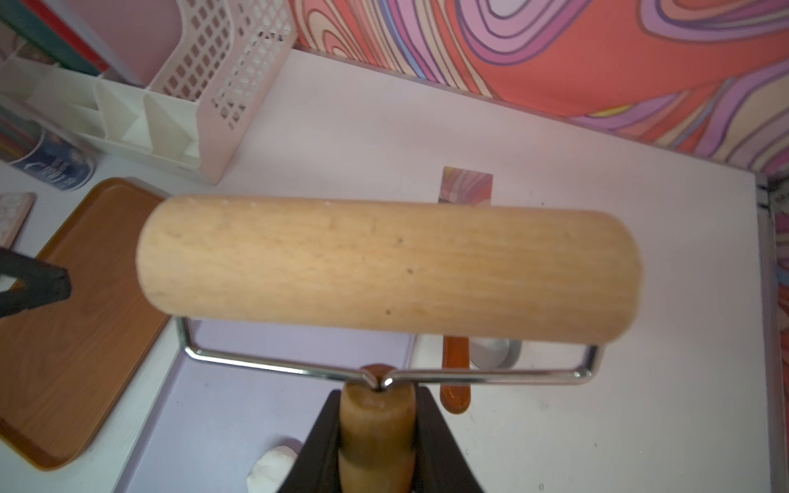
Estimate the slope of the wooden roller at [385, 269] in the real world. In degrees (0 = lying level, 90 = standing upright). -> 2 deg
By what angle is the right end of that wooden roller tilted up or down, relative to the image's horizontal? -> 3 deg down
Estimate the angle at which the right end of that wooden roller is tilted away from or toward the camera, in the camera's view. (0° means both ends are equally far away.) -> 5 deg toward
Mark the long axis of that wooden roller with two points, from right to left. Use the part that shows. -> [641, 283] and [137, 255]
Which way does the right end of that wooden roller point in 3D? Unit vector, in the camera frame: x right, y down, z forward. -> (1.00, 0.05, -0.02)
